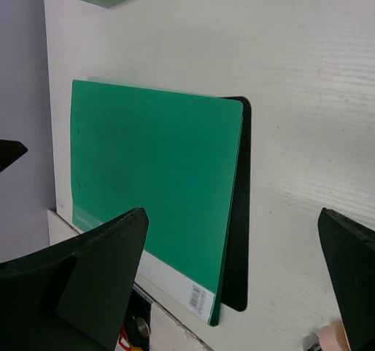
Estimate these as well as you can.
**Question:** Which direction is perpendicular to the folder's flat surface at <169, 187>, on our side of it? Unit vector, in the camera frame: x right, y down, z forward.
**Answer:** [-0.69, 0.15, -0.71]

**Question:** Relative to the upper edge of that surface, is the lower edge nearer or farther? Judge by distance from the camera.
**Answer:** Farther

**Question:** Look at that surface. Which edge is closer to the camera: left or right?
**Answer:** The right edge

